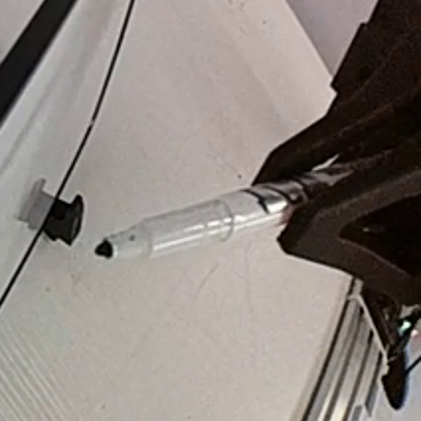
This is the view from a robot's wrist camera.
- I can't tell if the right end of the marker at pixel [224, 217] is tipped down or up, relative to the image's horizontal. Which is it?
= Up.
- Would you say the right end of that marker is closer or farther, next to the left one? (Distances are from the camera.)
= Farther.
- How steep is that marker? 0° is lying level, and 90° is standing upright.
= 24°.
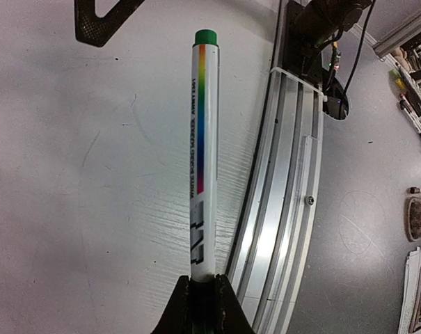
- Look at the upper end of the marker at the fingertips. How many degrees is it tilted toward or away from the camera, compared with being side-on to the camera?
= 0°.
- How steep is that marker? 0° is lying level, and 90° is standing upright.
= 17°.
